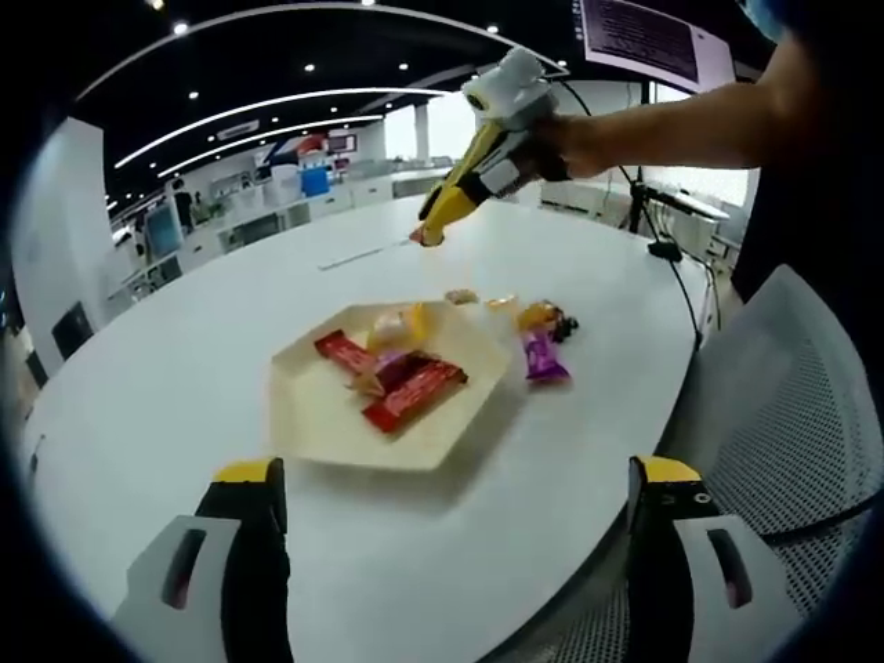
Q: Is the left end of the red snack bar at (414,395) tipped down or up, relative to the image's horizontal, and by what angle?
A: Down by 38°.
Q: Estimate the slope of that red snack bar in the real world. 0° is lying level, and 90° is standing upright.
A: 1°.
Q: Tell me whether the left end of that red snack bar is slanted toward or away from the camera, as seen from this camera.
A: Toward.
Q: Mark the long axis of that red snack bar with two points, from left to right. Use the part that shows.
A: (372,427) and (456,362)
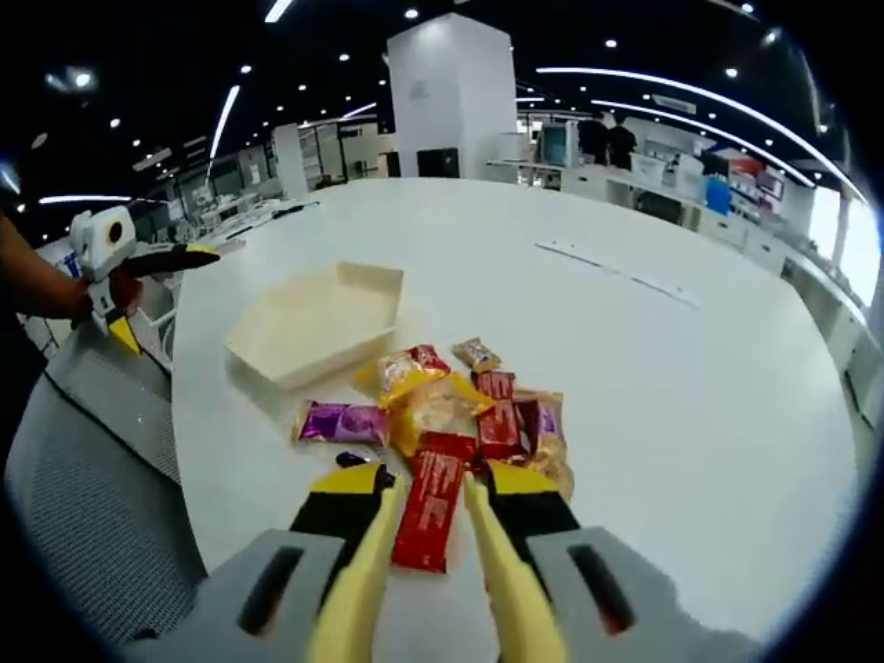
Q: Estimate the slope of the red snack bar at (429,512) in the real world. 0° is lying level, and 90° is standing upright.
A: 9°.
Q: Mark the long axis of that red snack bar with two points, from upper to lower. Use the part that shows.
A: (444,453) and (413,569)
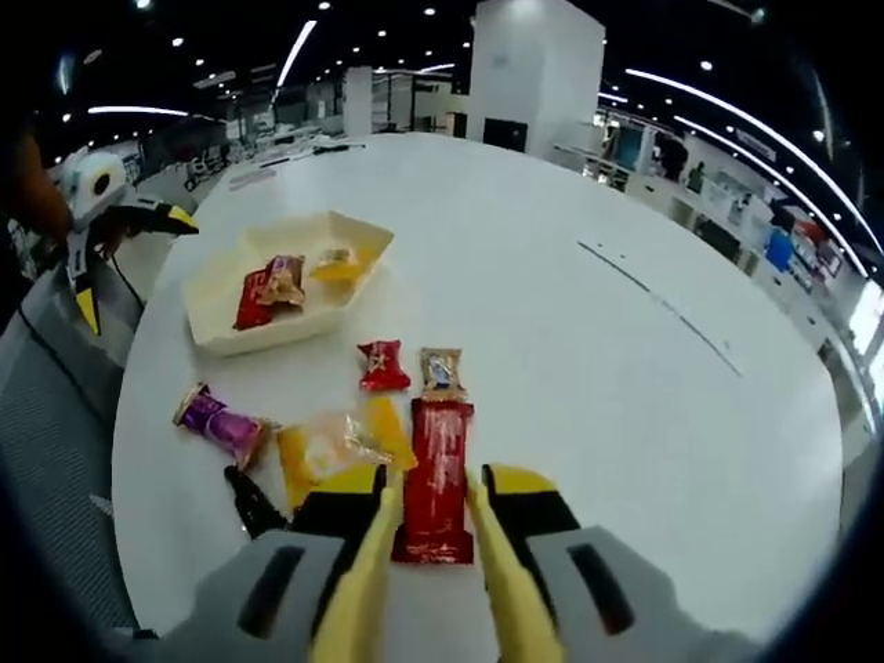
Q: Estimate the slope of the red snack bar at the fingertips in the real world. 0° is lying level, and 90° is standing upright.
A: 6°.
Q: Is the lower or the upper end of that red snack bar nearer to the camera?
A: Lower.
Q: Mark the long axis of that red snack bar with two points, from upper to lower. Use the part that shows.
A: (440,400) and (433,564)
